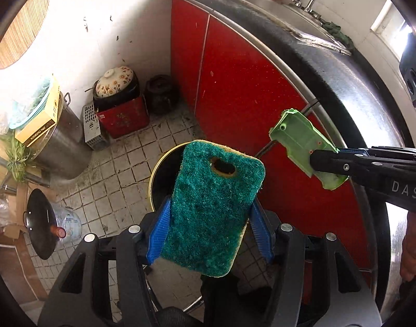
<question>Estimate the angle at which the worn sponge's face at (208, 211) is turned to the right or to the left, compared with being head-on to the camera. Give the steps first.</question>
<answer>Normal (right, down, forward): x=-0.06, y=-0.19, z=-0.98
Result: Left by 4°</answer>
